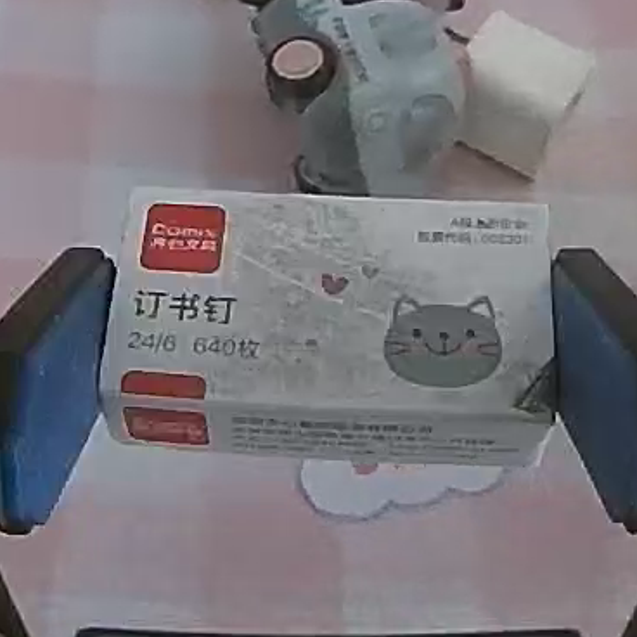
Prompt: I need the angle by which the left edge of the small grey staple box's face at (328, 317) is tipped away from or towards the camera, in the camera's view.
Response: Away from the camera by 2 degrees.

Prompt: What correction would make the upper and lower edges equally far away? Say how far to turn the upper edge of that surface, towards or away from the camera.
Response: Turn it towards the camera by 28 degrees.

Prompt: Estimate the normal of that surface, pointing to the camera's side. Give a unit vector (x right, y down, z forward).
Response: x=-0.04, y=-0.47, z=-0.88

